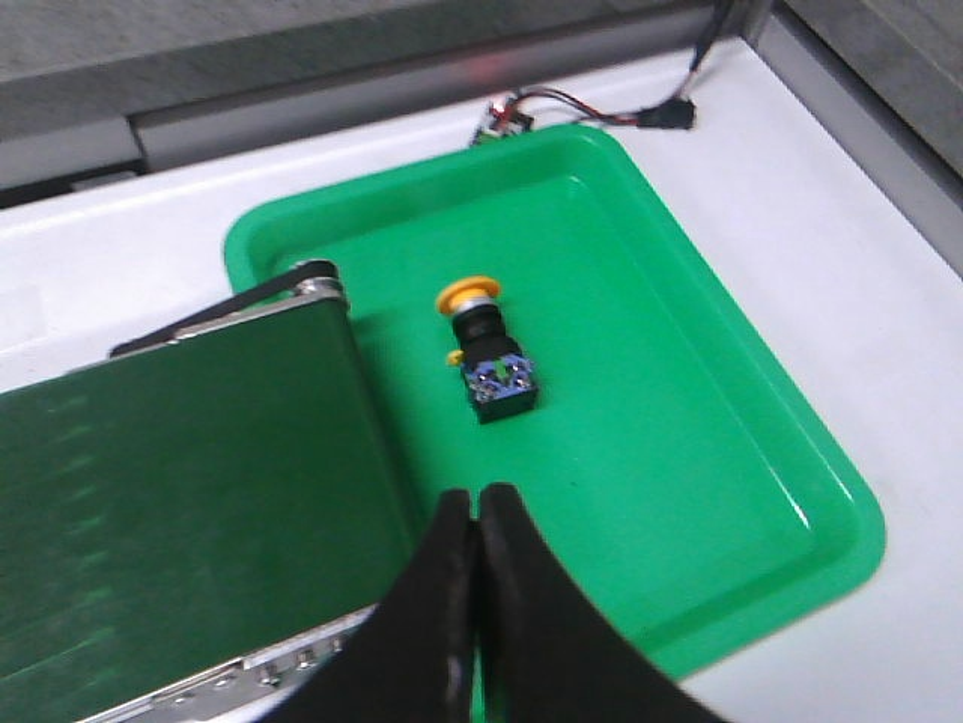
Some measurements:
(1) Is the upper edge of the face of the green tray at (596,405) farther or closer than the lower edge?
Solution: Farther
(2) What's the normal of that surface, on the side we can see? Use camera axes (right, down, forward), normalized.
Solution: (0.03, -0.51, -0.86)
